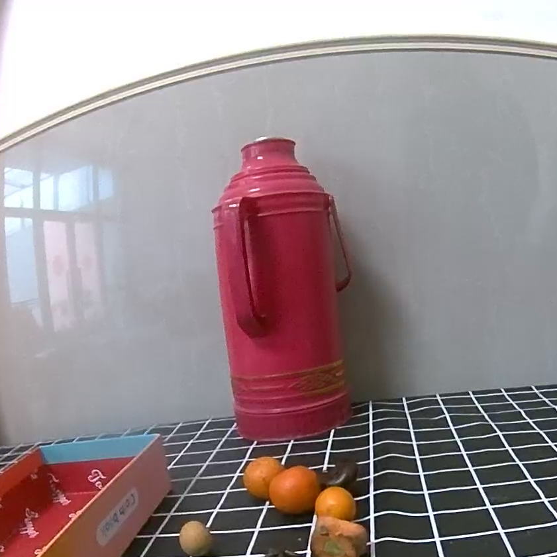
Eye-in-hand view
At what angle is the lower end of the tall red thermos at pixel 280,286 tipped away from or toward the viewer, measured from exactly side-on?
Away from the viewer by 1°.
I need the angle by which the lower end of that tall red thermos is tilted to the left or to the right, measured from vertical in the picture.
To the right by 4°.
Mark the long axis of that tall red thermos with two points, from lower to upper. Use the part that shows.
294,439 and 276,135
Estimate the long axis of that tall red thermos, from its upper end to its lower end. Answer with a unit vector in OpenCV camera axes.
[0.08, 1.00, 0.00]
